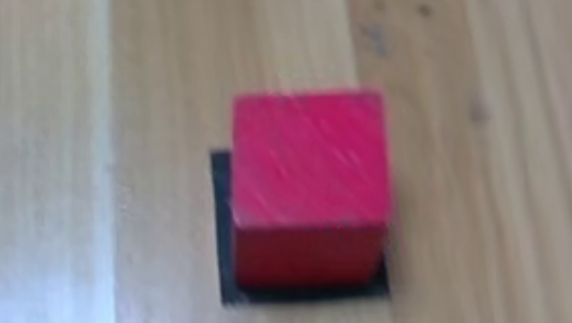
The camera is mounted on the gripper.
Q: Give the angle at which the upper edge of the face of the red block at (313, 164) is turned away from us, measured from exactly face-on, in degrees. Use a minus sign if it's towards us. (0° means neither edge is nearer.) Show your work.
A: Normal (right, down, forward): (0.05, -0.51, -0.86)
Result: 30
